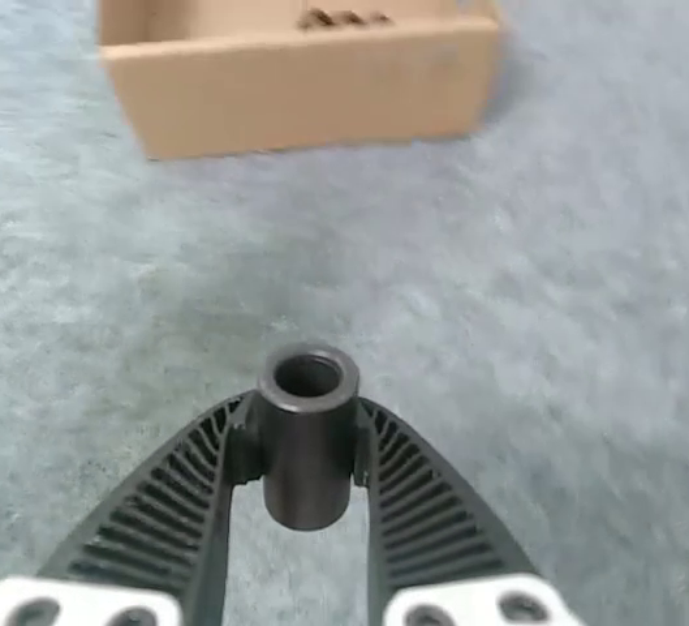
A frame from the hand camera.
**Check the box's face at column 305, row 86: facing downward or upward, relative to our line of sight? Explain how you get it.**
Normal (right, down, forward): x=0.08, y=0.88, z=-0.48
Result: Downward

